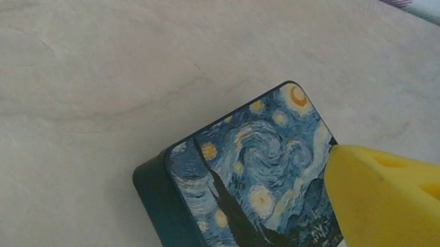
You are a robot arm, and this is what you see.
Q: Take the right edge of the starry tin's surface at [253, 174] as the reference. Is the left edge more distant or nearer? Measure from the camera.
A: nearer
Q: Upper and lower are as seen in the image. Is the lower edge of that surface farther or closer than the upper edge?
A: closer
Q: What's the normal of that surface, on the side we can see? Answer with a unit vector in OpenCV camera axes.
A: (0.54, -0.29, -0.79)
